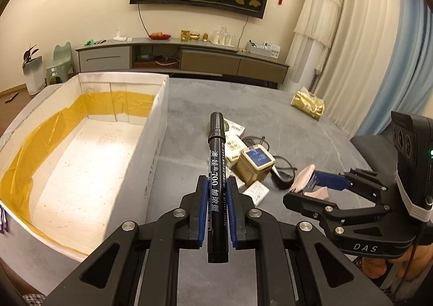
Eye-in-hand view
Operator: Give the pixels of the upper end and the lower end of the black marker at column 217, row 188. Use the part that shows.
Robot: column 216, row 111 and column 218, row 263
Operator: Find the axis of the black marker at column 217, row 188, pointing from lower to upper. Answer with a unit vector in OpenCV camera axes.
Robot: [-0.01, -0.84, 0.55]
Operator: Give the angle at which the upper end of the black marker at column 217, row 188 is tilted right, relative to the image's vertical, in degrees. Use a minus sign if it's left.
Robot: -1
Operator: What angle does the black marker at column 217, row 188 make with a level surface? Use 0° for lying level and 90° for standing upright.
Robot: 12 degrees
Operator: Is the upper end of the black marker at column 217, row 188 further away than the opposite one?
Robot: Yes
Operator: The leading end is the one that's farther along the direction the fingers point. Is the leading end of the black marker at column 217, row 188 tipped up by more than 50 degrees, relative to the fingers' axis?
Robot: No
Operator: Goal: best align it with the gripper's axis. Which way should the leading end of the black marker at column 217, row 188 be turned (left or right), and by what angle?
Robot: 0 degrees
